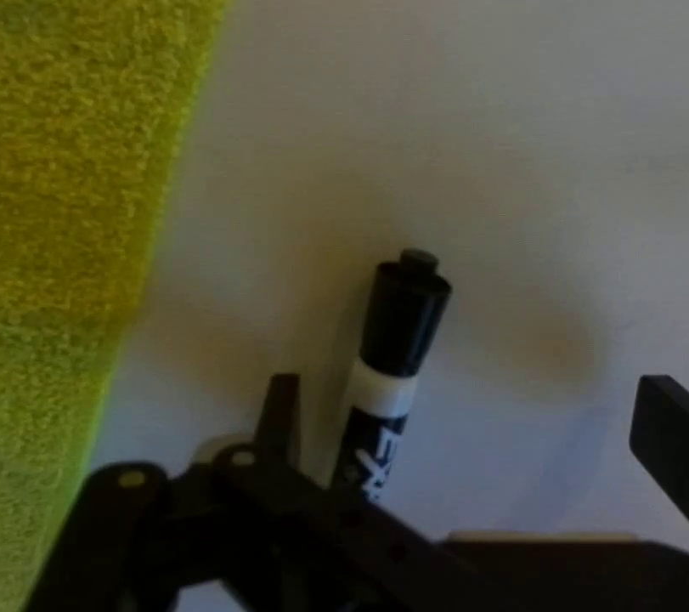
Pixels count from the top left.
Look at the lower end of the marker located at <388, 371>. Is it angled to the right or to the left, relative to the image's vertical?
to the left
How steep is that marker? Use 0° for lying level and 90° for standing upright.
3 deg
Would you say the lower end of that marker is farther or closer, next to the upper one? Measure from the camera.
farther
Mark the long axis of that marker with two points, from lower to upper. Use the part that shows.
<356, 496> and <418, 249>
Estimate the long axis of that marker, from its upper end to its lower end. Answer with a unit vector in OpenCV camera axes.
x=-0.20, y=0.92, z=0.35
